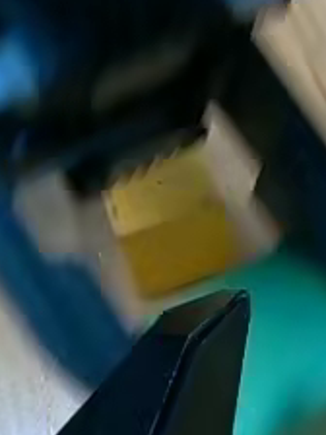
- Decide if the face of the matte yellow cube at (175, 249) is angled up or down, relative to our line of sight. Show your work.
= Normal (right, down, forward): x=0.24, y=0.63, z=-0.74
Result: down
